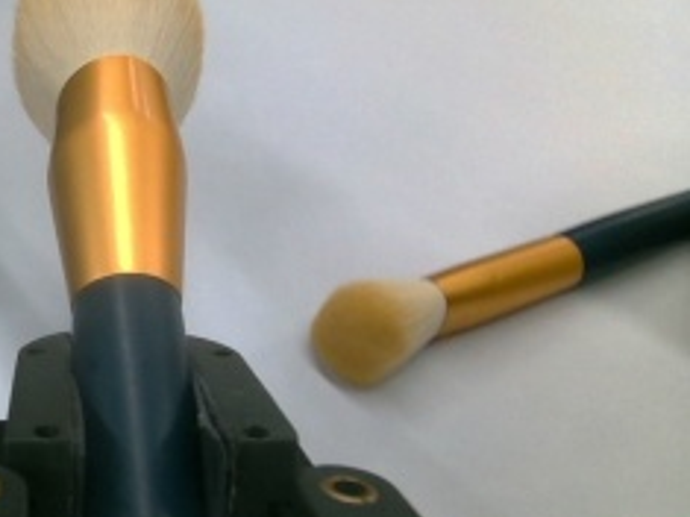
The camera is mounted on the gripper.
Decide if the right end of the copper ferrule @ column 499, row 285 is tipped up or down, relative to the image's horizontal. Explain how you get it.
Ends: right column 581, row 254; left column 427, row 313
Result: Up.
